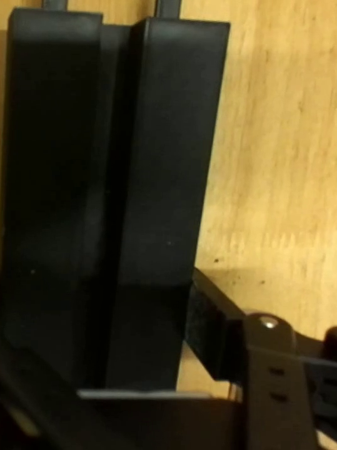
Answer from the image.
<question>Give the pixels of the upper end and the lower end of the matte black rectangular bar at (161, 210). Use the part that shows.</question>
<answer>(184, 16) and (140, 392)</answer>
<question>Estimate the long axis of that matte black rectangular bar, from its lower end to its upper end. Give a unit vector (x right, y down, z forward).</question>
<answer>x=0.11, y=-0.98, z=-0.19</answer>
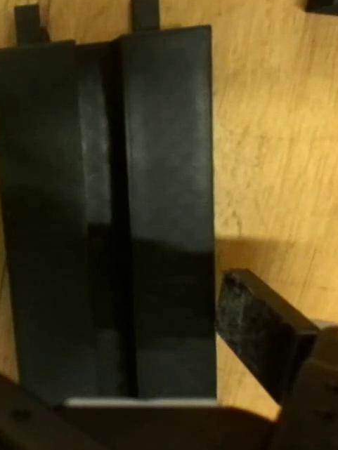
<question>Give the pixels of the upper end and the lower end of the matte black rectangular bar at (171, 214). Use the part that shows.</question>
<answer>(168, 29) and (174, 401)</answer>
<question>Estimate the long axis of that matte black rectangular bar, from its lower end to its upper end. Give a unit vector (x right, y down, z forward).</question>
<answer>x=-0.01, y=-0.97, z=-0.22</answer>
